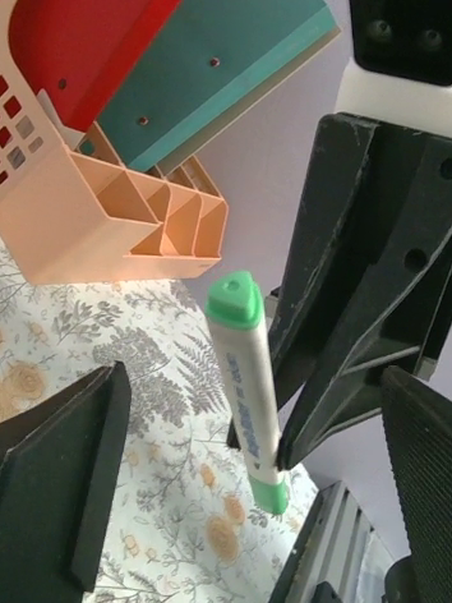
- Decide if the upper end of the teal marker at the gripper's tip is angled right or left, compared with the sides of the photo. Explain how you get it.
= Ends: upper (232, 273); lower (271, 516)
Result: left
